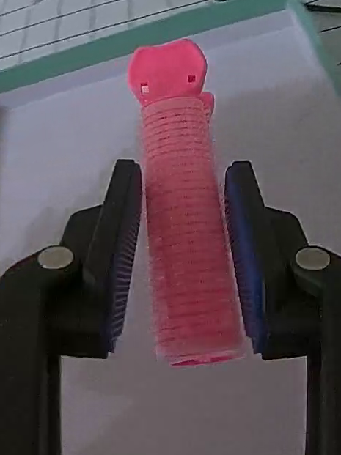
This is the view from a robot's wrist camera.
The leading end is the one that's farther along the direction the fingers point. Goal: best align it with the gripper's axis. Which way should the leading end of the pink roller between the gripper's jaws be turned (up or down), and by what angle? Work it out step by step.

Ends: upper (164, 41); lower (202, 364)
Axis, lower to upper (right, down, forward): [-0.09, -0.92, 0.37]
Fingers: [0.01, -0.60, 0.80]
Result: turn it 31° down

